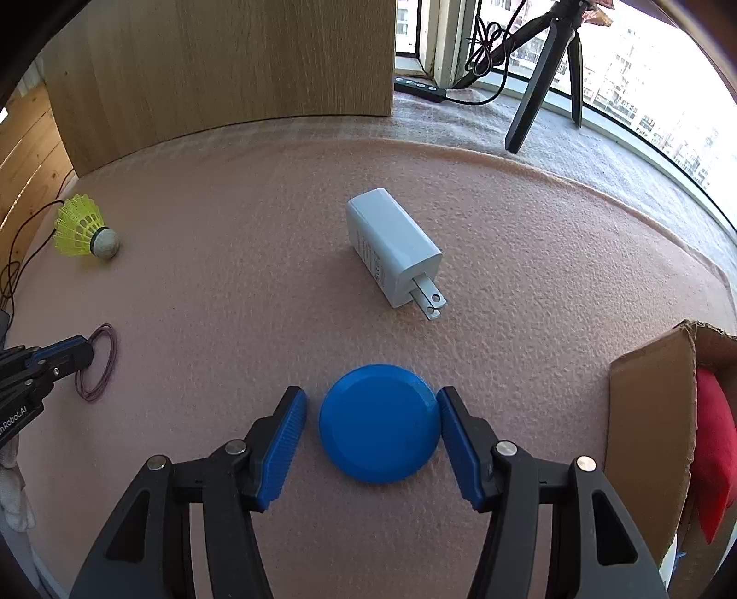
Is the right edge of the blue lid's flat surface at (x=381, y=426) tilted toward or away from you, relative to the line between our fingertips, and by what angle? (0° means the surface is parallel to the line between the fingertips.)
2 degrees toward.

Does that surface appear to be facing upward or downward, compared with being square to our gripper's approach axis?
Up.

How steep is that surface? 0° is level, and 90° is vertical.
3 degrees.

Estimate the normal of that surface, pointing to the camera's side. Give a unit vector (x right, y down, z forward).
[-0.03, -0.39, -0.92]

